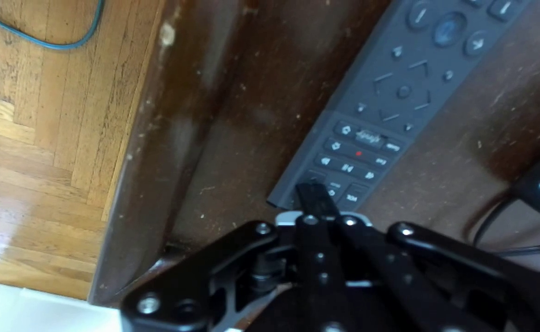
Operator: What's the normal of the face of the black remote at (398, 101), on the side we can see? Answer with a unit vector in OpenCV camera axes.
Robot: (0.06, 0.59, -0.81)
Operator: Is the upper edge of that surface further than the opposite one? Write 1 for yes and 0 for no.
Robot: 0
